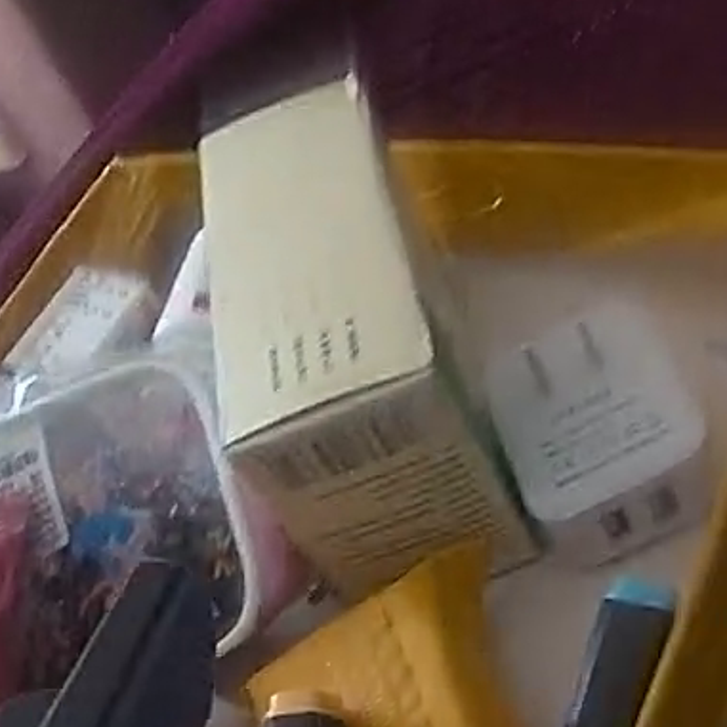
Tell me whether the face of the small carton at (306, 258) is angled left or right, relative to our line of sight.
left
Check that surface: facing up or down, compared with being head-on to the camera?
up
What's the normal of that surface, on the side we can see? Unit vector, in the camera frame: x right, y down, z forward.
x=-0.34, y=-0.62, z=-0.70
